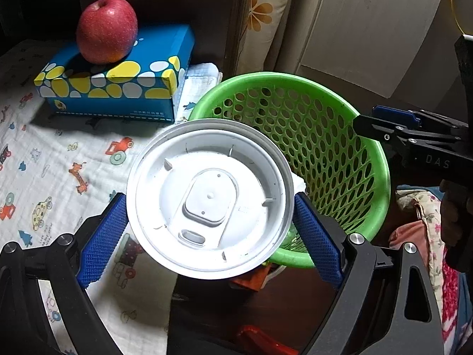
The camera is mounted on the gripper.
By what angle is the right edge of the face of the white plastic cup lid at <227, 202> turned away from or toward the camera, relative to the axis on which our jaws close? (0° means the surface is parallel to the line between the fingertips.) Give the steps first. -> Normal (right, down, forward): (0.14, -0.34, -0.93)
Line between the fingertips: (0.99, -0.01, 0.14)
Result: Away from the camera by 1 degree.
